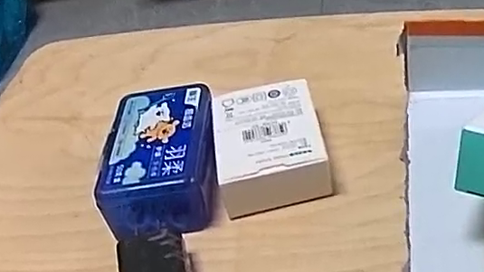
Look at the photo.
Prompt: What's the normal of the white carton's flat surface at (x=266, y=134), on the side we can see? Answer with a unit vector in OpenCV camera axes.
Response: [-0.18, -0.77, -0.61]

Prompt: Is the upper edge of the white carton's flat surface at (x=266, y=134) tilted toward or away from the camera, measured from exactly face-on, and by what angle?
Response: 52 deg away from the camera

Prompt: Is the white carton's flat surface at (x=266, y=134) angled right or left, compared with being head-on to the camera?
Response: left

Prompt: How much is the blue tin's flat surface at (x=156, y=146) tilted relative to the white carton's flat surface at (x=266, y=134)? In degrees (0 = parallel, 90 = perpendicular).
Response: 1 deg

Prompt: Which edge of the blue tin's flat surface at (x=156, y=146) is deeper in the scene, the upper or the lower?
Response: the upper edge

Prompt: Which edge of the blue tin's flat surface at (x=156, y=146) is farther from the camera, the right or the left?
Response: the left edge

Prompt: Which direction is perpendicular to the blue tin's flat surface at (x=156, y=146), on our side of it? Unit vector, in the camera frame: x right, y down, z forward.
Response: [-0.19, -0.78, -0.59]

